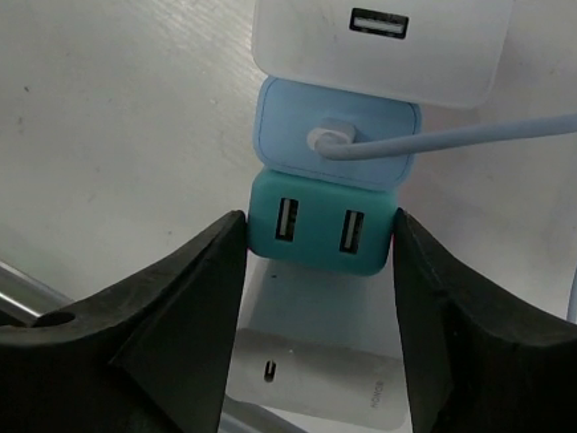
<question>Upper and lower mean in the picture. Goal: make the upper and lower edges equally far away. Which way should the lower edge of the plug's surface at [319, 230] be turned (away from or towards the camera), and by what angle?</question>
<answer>turn it 26° towards the camera</answer>
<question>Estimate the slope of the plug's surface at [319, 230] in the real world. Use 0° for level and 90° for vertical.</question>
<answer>3°</answer>
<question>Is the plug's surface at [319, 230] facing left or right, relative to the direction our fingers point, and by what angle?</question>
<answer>4° left</answer>
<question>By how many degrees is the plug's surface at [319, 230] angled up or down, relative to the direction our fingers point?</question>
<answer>32° up</answer>
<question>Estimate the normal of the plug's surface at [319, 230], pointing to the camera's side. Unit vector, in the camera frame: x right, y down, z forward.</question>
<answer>x=-0.15, y=0.42, z=-0.90</answer>
